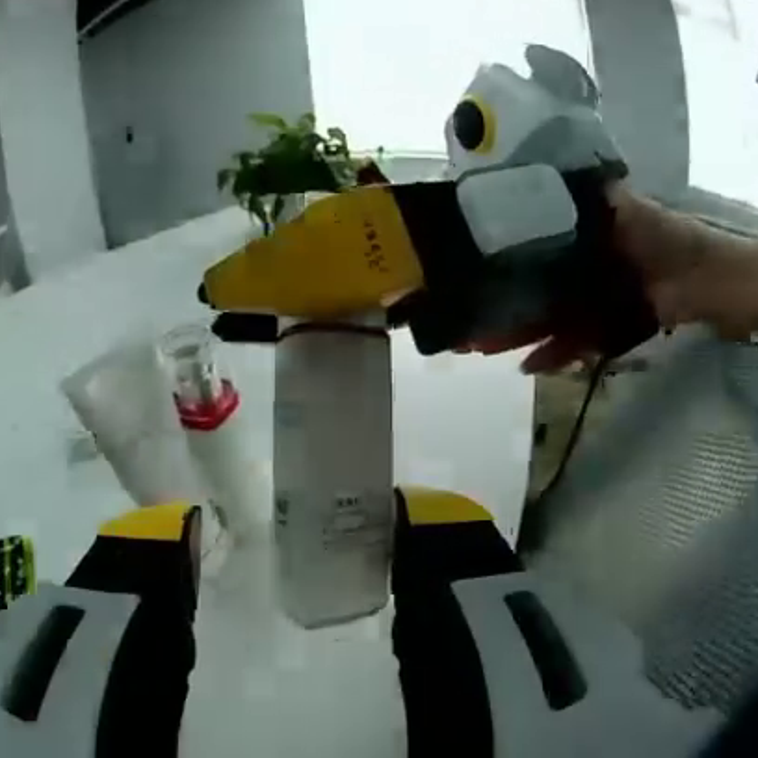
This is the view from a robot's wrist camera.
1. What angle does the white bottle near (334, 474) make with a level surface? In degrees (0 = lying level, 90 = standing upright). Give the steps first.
Ends: upper (328, 318); lower (335, 626)
Axis, lower to upper (right, down, forward): (-0.07, -1.00, 0.06)
Up: (0.02, -0.82, -0.58)
Result: 51°
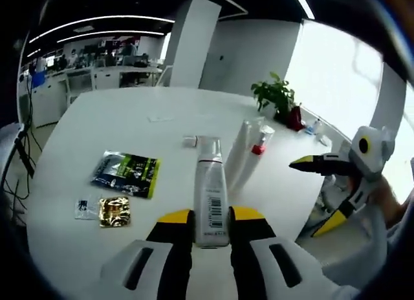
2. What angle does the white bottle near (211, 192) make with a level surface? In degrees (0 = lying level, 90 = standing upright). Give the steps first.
Ends: upper (209, 136); lower (212, 246)
Axis, lower to upper (right, down, forward): (-0.01, -0.70, 0.72)
Up: (0.23, -0.79, -0.56)
Result: 8°
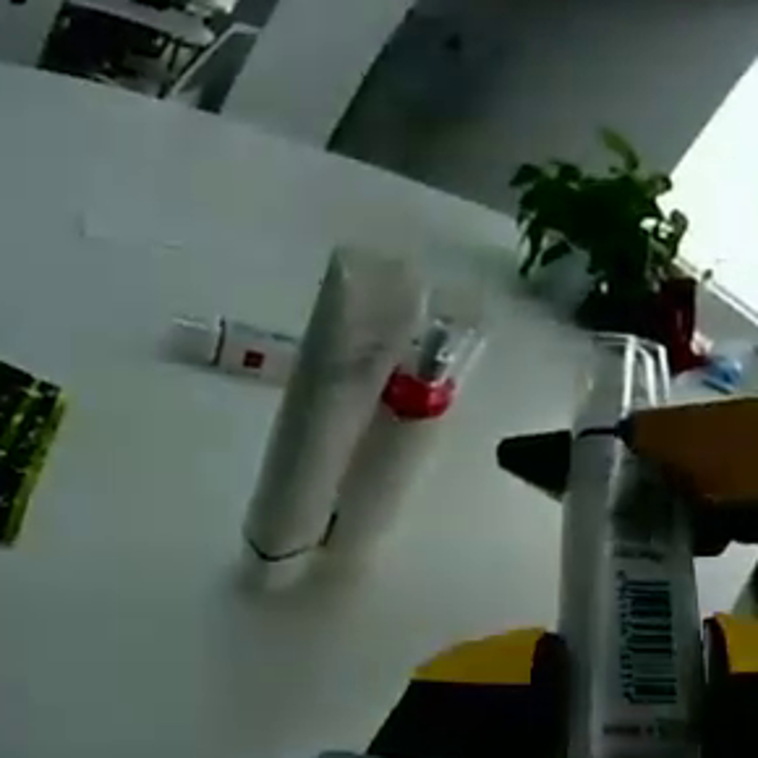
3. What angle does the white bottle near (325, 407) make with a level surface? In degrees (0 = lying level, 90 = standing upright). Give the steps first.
Ends: lower (274, 564); upper (392, 255)
Axis, upper to lower (right, down, forward): (-0.38, 0.81, 0.44)
Up: (0.39, -0.79, -0.48)
Result: 87°
